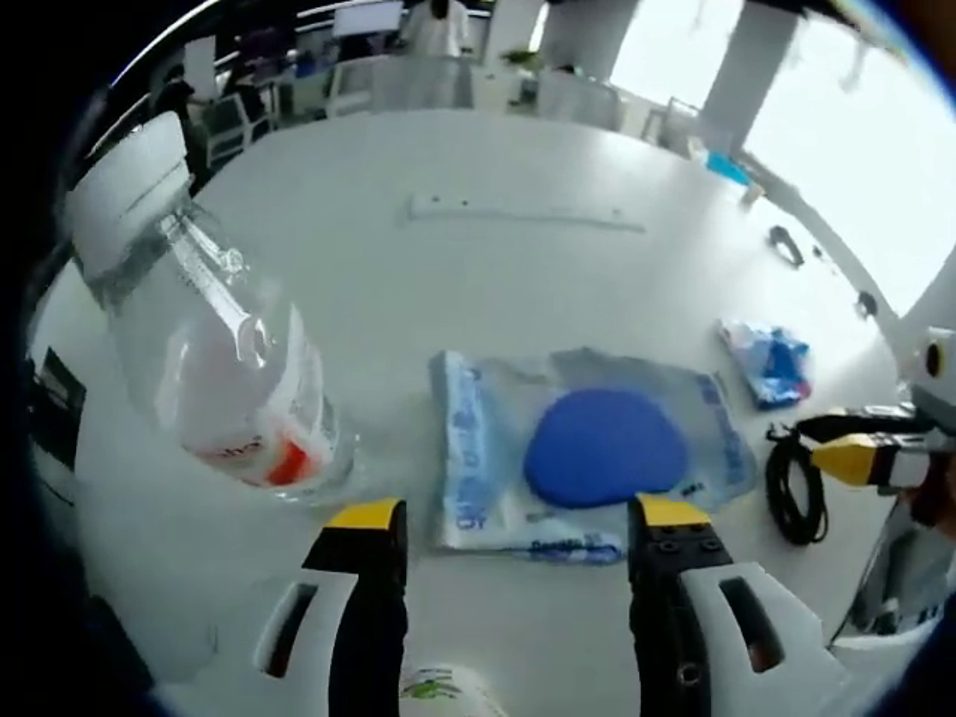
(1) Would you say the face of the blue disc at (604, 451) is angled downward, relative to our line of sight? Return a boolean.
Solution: False
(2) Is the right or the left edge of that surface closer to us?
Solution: The left edge
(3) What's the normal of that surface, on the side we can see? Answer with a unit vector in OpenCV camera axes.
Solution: [0.10, -0.51, -0.85]
